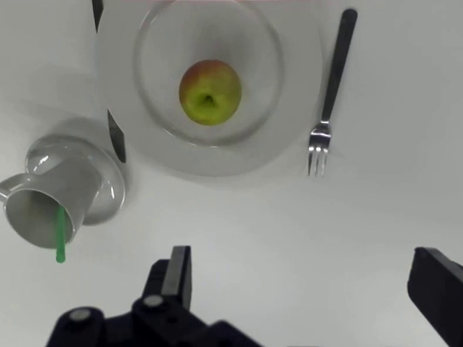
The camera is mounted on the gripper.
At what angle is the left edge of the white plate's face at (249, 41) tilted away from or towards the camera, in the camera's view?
5 degrees away

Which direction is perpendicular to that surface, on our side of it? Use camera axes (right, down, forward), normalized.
[-0.12, 0.42, -0.90]

